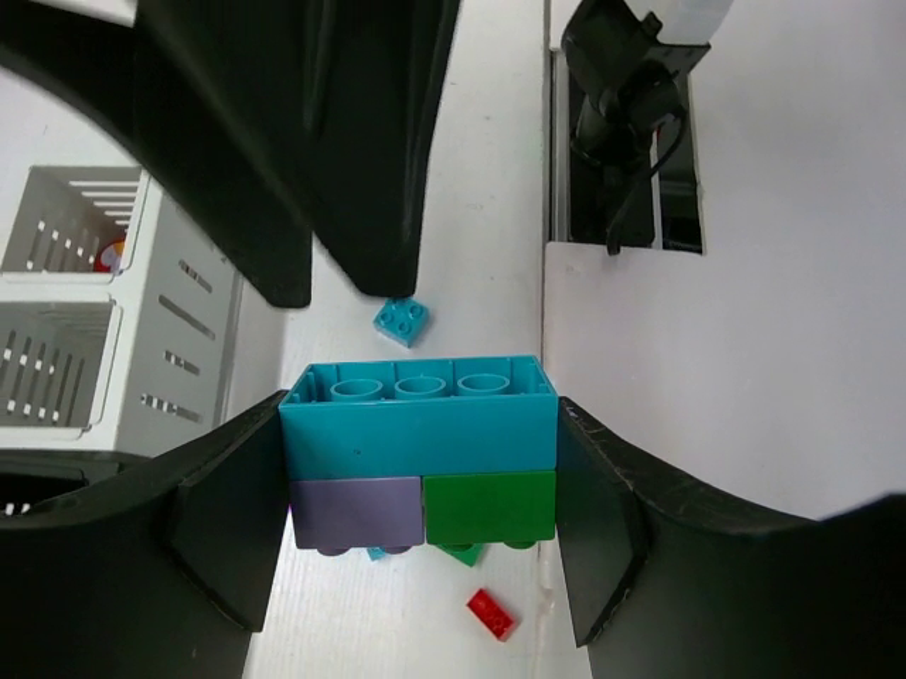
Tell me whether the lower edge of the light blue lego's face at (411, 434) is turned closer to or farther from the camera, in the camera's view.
farther
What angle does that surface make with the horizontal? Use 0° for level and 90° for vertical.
34°
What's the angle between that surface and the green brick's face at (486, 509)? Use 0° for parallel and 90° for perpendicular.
1°
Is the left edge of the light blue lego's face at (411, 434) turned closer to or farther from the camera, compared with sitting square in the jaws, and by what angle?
1° closer
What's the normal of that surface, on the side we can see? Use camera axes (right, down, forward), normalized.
[0.02, 0.29, -0.96]
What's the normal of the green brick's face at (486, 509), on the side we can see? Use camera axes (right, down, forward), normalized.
[0.03, 0.31, -0.95]
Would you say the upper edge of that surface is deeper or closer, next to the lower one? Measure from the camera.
closer
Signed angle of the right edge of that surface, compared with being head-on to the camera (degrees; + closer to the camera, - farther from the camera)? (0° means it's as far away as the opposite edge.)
-5
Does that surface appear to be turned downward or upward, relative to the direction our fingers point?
up
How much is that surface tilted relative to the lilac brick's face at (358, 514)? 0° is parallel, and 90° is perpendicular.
1°
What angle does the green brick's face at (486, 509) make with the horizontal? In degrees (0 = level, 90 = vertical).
36°
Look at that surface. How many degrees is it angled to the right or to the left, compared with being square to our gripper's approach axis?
1° right
